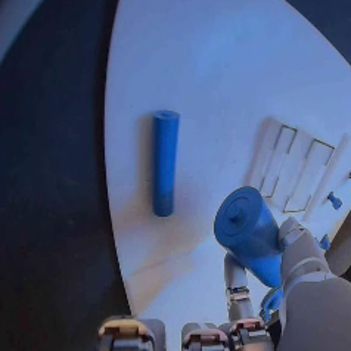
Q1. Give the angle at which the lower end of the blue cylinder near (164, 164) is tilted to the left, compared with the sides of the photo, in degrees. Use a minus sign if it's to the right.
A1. 2

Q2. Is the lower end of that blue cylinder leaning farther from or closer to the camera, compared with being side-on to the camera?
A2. Farther.

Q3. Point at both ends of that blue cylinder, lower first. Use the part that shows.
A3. (163, 216) and (167, 111)

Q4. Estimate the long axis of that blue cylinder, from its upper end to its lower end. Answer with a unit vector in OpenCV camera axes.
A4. (-0.04, 0.89, 0.46)

